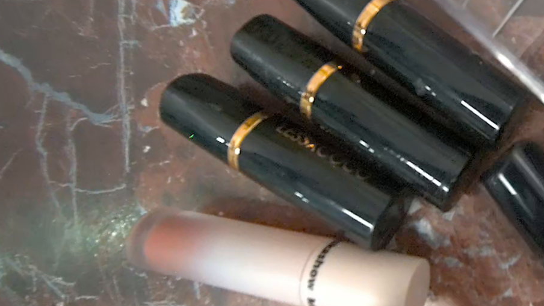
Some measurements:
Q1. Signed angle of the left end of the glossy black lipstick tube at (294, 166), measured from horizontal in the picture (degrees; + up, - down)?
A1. 32

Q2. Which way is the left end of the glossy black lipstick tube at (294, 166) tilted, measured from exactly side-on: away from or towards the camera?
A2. away

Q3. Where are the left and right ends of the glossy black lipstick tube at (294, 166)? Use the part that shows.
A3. (166, 87) and (397, 230)

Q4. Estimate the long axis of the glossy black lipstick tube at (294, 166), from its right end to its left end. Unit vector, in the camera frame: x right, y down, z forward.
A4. [-0.68, -0.47, 0.56]

